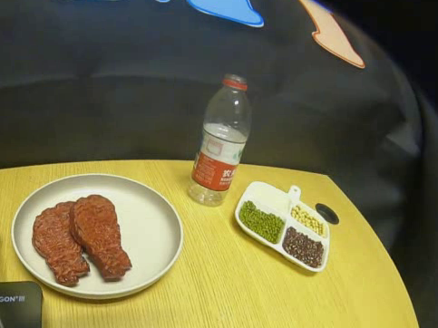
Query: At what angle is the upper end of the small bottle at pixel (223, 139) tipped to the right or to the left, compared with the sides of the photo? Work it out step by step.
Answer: Ends: upper (236, 75); lower (202, 203)
Result: 15 deg right
